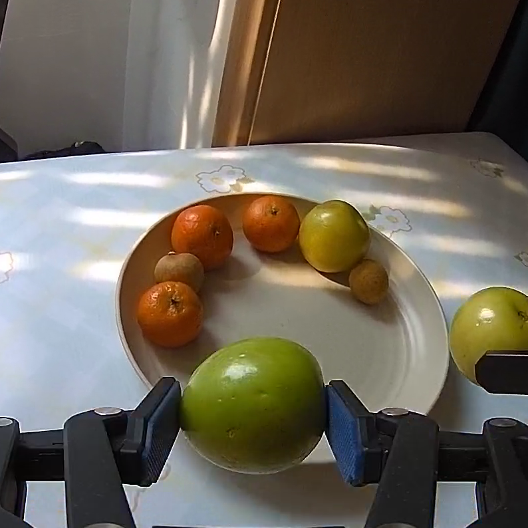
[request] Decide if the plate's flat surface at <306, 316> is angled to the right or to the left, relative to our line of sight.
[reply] to the right
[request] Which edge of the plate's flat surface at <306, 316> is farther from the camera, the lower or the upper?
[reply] the upper edge
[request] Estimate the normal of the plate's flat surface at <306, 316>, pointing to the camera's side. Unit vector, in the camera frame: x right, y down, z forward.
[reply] x=0.18, y=-0.68, z=-0.71
